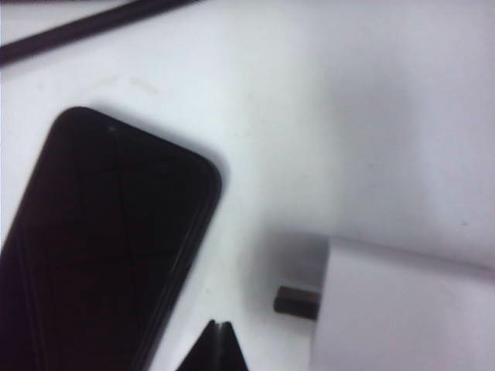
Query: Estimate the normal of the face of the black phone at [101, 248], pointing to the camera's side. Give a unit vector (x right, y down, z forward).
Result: x=-0.20, y=-0.04, z=-0.98
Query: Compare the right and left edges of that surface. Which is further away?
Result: Left
